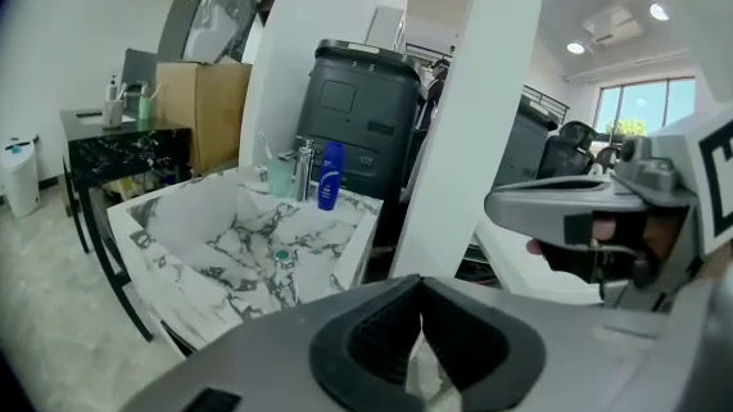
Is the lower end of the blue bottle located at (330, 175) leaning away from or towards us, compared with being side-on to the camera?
away from us
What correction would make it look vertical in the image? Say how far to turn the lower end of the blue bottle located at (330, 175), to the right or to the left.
turn it to the right by 9°
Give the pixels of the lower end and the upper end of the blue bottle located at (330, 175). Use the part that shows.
(325, 210) and (337, 141)
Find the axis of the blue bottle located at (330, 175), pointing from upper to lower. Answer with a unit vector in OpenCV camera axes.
[-0.19, 0.91, 0.38]
